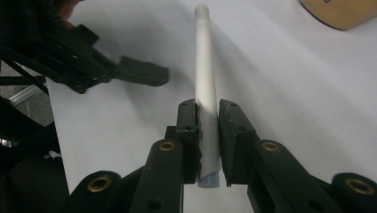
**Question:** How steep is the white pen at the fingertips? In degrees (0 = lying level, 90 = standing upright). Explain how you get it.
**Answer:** Ends: upper (201, 4); lower (210, 187)
Axis, lower to upper (right, down, forward): x=0.01, y=-0.87, z=0.49
Up: x=-0.23, y=-0.38, z=-0.89
Result: 6°

